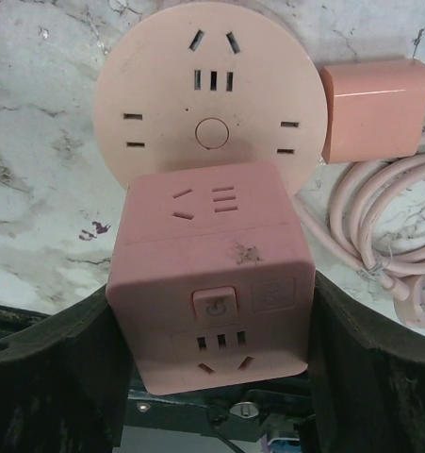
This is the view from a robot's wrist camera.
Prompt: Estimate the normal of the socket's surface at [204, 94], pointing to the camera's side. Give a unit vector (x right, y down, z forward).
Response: (-0.01, 0.61, -0.79)

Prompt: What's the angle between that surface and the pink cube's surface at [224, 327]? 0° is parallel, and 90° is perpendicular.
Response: 6°

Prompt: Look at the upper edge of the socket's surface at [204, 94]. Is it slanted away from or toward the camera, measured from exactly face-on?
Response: Toward the camera

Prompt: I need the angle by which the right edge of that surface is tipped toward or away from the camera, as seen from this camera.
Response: 2° toward the camera

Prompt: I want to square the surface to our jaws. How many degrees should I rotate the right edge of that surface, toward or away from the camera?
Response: Turn it 3° toward the camera

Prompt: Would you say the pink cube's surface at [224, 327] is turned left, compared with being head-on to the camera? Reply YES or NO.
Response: NO

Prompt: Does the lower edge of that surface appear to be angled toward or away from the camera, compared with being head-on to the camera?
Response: Away from the camera

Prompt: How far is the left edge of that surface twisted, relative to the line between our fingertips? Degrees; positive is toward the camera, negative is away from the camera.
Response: 8

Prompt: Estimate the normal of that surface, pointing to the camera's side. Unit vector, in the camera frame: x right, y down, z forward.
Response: (0.07, 0.57, -0.82)

